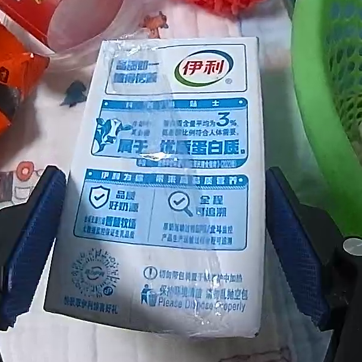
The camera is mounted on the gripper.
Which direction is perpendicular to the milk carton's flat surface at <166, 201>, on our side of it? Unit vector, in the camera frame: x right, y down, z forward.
[-0.11, -0.36, -0.93]

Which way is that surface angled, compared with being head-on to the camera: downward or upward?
Up

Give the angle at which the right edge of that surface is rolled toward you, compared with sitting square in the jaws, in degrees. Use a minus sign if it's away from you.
9

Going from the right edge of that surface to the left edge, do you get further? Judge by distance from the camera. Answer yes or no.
Yes

